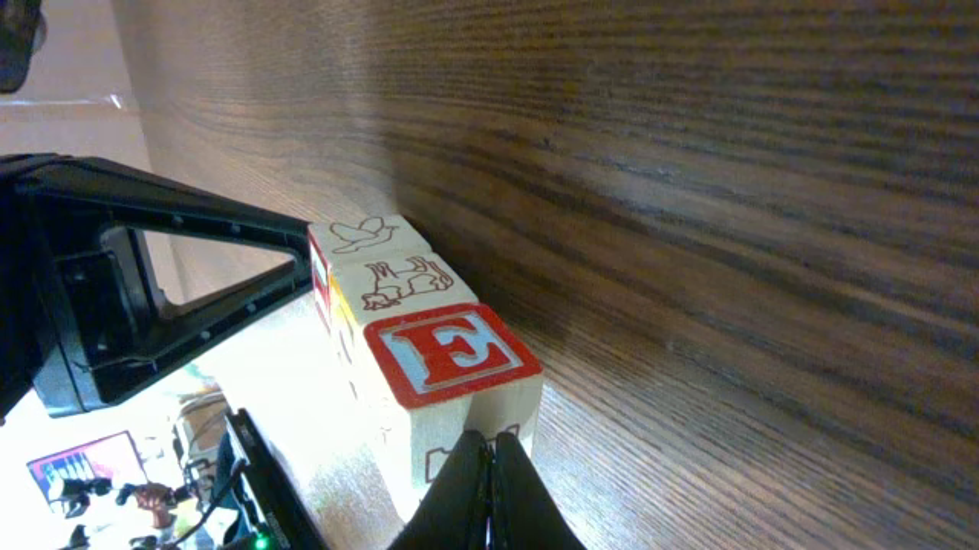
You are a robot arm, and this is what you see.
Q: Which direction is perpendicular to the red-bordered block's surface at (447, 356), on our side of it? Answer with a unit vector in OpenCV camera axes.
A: (0.04, -0.88, -0.48)
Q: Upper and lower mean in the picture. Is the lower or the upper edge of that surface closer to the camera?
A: lower
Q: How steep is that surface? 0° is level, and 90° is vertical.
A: 87 degrees
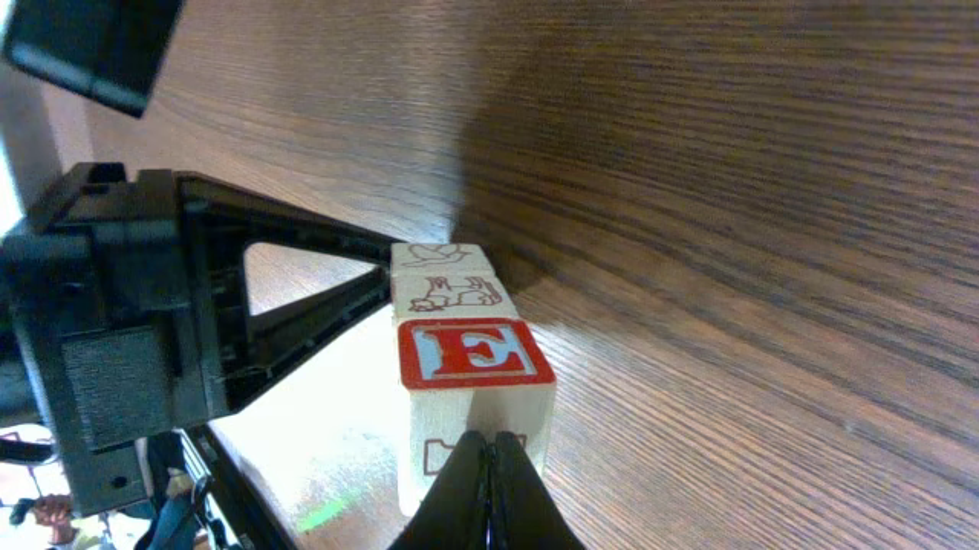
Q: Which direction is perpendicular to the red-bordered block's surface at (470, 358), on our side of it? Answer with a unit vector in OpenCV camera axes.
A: (0.05, -0.92, -0.38)
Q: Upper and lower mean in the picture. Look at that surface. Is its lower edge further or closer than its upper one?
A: closer
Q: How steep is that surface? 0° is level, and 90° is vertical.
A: 87 degrees
